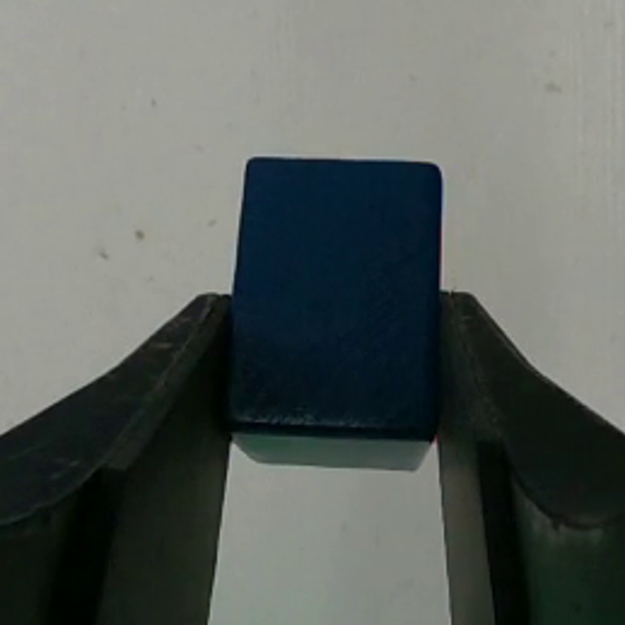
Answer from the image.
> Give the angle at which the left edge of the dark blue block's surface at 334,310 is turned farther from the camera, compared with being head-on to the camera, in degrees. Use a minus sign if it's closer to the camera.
2
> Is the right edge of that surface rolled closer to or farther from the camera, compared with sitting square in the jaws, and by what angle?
1 deg closer
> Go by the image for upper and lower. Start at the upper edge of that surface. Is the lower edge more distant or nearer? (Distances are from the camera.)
nearer
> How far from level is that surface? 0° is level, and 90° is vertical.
32 deg
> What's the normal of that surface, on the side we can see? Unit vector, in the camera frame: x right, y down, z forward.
(-0.06, -0.26, -0.96)
